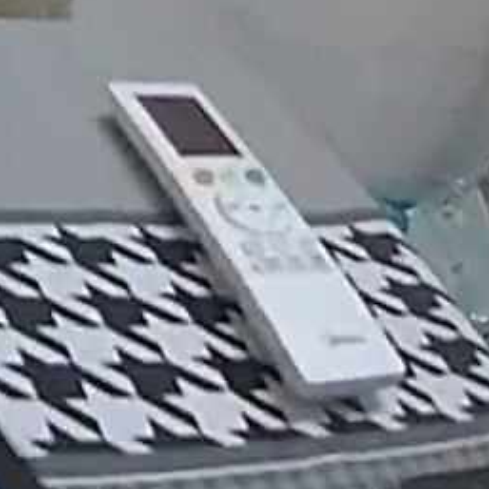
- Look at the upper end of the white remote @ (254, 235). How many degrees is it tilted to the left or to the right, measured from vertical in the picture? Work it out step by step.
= Ends: upper (132, 66); lower (364, 410)
Result: 34 deg left
